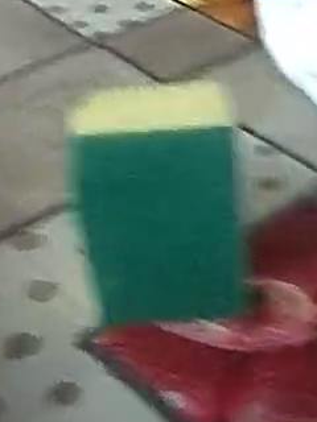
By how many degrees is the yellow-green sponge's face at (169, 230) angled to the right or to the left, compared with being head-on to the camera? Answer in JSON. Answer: {"direction": "right", "degrees": 4}
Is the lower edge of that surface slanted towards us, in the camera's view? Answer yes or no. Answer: no
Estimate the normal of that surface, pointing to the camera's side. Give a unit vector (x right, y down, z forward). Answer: x=0.04, y=0.54, z=-0.84
